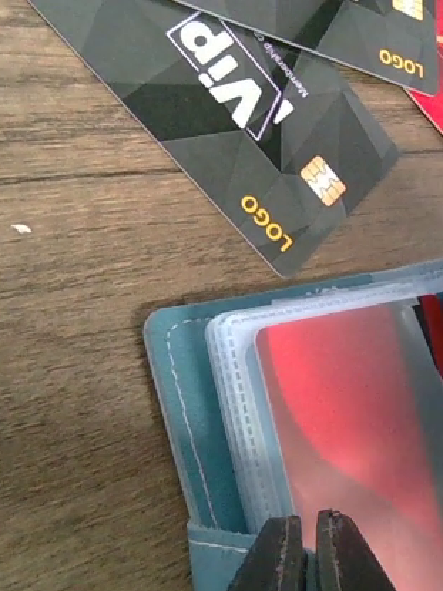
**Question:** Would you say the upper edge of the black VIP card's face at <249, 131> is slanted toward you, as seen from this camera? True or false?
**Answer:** false

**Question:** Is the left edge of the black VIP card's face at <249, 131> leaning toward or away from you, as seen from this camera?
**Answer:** toward

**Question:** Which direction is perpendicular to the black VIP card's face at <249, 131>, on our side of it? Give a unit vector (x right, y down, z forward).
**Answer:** (0.35, -0.20, -0.91)

